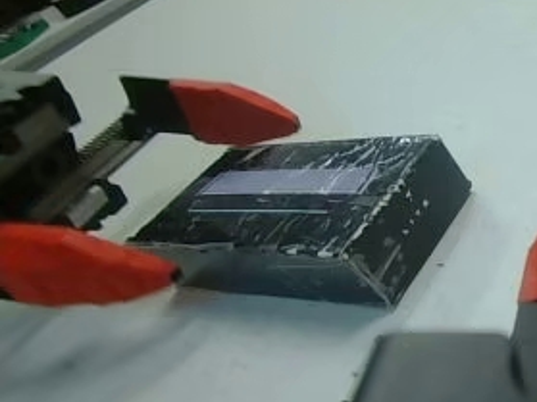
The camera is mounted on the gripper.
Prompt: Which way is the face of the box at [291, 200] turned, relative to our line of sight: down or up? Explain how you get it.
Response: Normal (right, down, forward): [-0.60, -0.69, -0.41]
Result: up

